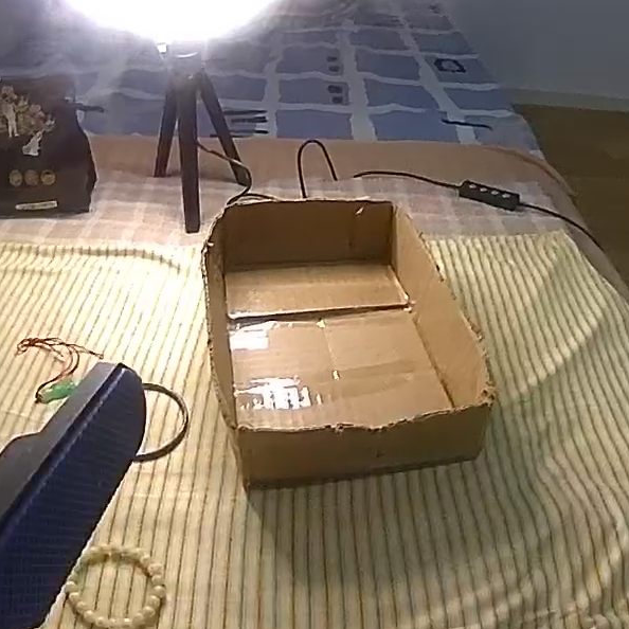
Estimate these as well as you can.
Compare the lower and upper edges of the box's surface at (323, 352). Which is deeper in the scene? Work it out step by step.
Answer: Normal (right, down, forward): [0.02, -0.77, -0.64]
Result: The upper edge
